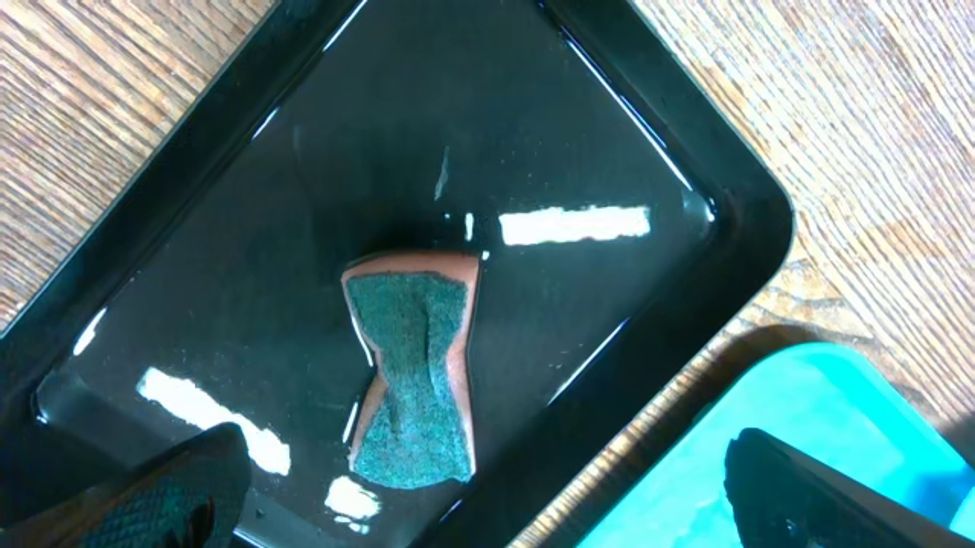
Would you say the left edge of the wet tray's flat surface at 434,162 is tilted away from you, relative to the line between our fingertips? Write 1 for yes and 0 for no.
0

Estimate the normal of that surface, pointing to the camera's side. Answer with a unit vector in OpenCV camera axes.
(0.16, 0.24, -0.96)

